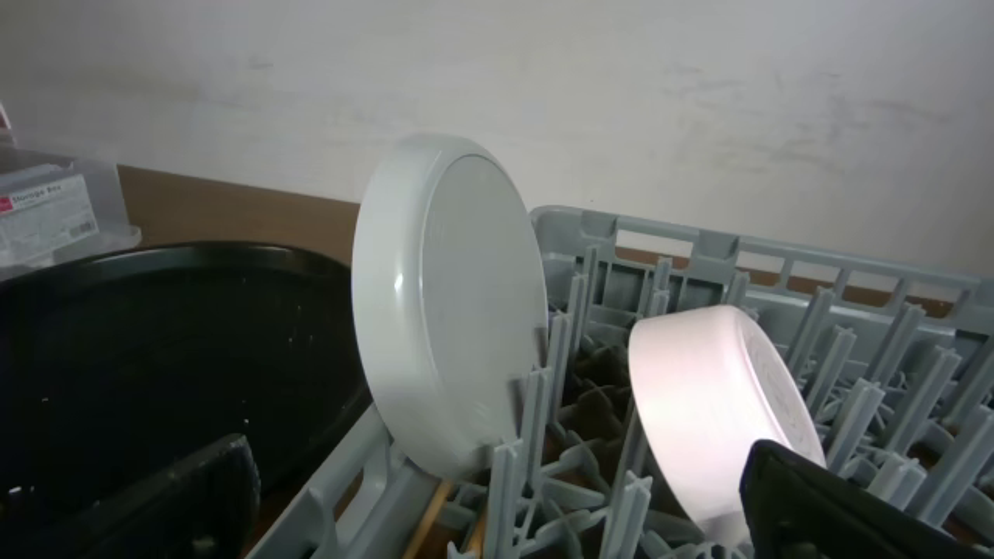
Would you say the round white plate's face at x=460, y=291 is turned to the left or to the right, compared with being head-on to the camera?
to the right
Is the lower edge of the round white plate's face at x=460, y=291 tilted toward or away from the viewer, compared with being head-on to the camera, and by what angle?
toward the viewer by 7 deg
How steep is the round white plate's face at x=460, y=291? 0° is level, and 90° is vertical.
72 deg
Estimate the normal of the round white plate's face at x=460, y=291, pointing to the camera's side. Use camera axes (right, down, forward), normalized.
x=0.91, y=-0.07, z=-0.41
